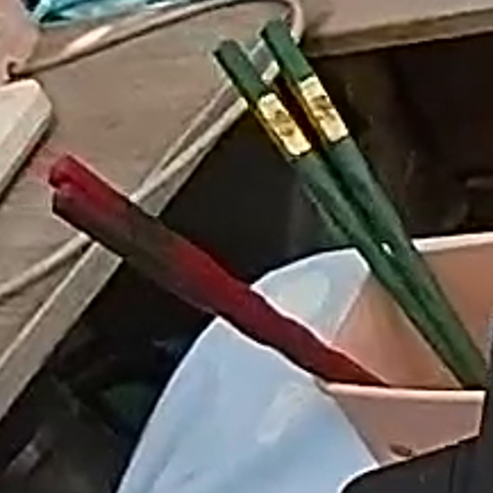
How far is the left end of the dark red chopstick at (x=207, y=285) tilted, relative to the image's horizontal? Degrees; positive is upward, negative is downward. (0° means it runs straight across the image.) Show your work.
Ends: left (x=43, y=172); right (x=374, y=393)
Result: 34
